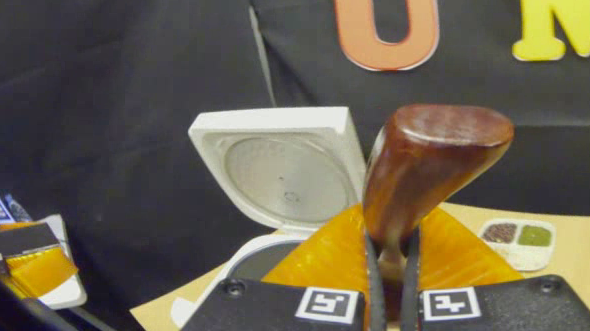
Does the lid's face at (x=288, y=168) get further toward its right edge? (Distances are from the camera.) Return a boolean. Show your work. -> Normal (right, down, forward): x=-0.35, y=0.68, z=-0.65
Result: false
